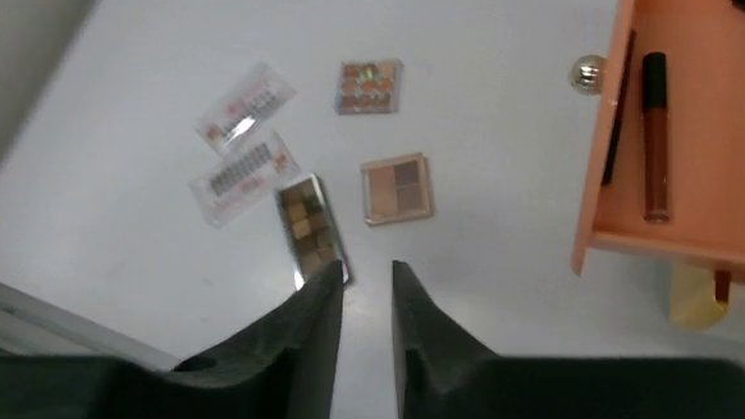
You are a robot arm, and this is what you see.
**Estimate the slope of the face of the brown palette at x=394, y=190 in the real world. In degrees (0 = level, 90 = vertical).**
1°.

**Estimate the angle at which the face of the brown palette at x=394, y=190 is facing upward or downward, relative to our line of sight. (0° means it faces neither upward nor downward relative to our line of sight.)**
Upward by 23°.

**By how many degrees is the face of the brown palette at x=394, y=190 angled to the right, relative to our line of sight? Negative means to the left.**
-15

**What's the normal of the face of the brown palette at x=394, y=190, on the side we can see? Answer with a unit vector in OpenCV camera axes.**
(-0.28, -0.34, -0.90)

